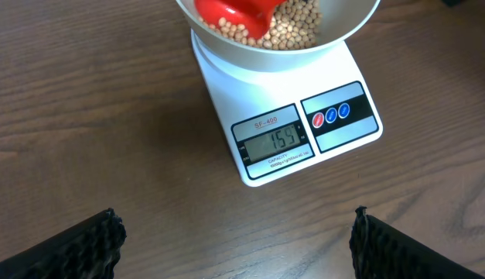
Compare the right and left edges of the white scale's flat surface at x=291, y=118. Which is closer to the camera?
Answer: The left edge
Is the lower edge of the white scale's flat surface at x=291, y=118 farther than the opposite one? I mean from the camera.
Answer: No
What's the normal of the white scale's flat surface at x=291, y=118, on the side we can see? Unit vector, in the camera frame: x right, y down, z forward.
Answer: [0.09, -0.14, -0.99]
